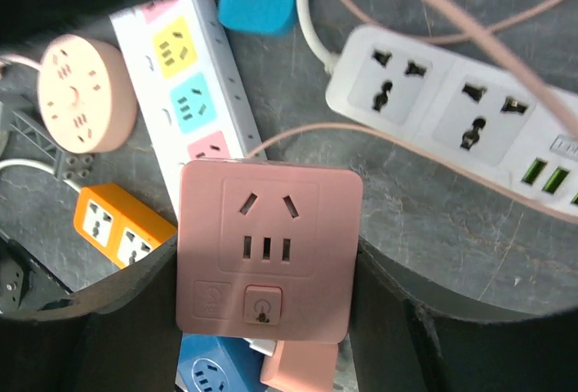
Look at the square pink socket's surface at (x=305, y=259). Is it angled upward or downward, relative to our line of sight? down
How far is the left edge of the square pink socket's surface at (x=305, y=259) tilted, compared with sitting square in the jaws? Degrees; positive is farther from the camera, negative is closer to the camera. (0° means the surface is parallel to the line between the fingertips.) 1
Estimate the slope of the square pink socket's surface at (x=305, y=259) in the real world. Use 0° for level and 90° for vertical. 26°
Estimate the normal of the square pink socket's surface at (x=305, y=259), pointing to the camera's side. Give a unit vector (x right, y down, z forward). [0.03, 0.09, -1.00]
